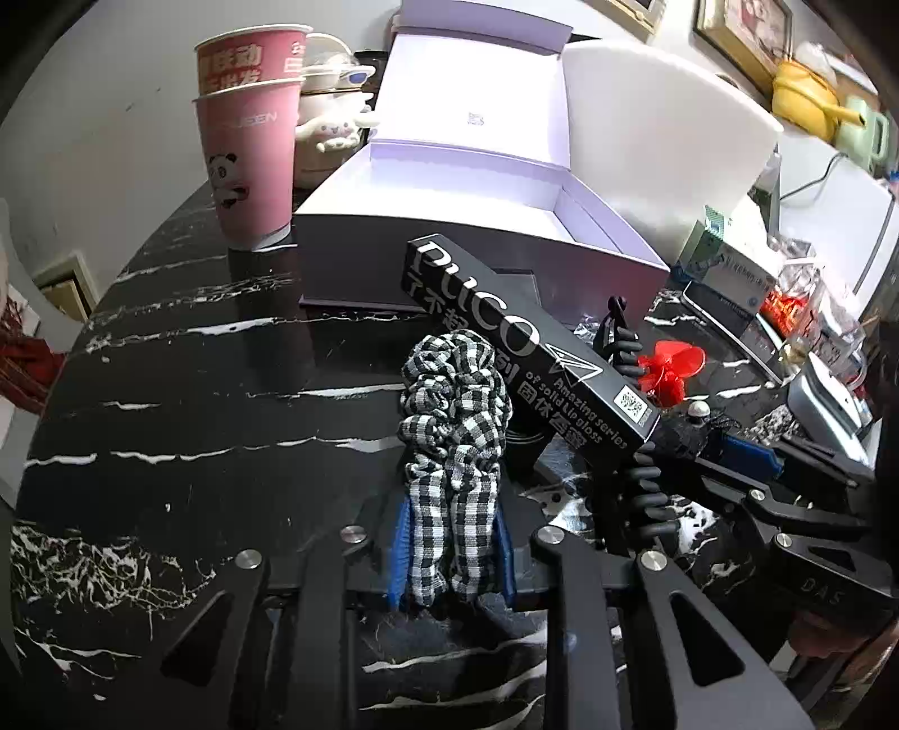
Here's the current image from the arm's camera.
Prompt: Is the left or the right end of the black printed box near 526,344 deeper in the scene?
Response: The left end

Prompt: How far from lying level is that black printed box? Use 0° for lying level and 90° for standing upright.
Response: 9 degrees

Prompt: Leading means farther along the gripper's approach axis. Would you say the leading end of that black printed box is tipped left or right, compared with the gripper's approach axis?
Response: Left

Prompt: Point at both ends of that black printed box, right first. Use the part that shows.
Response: 634,453 and 409,242

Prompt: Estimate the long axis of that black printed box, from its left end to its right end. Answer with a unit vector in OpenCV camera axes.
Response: (0.67, 0.68, -0.31)

